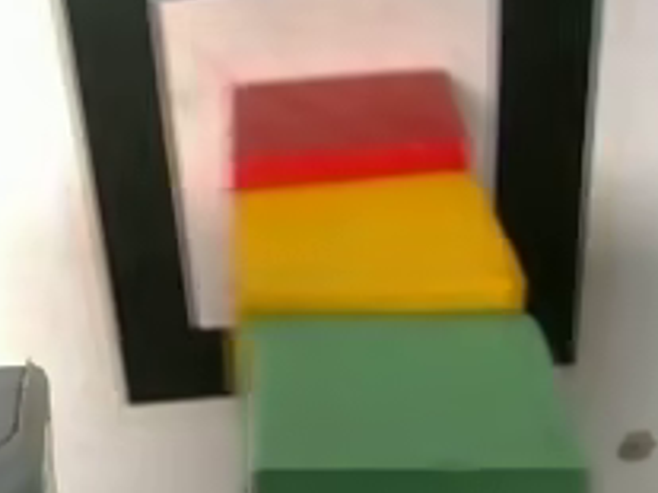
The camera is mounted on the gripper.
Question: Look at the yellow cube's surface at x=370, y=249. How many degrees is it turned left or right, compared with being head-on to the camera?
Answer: 2° right

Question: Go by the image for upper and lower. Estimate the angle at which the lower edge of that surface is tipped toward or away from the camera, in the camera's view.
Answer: 66° toward

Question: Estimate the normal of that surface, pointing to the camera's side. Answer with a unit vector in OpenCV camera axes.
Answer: [0.00, -0.91, -0.41]

